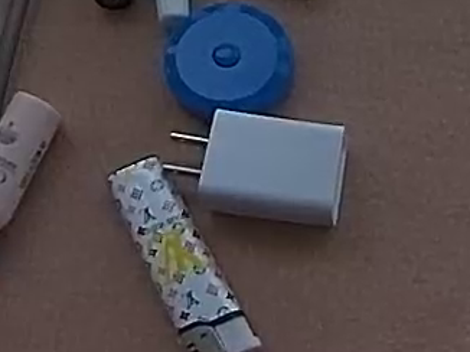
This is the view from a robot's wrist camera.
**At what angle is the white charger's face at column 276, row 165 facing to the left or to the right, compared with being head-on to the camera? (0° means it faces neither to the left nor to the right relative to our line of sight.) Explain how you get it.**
Normal (right, down, forward): (-0.12, -0.29, -0.95)
Result: 5° to the left

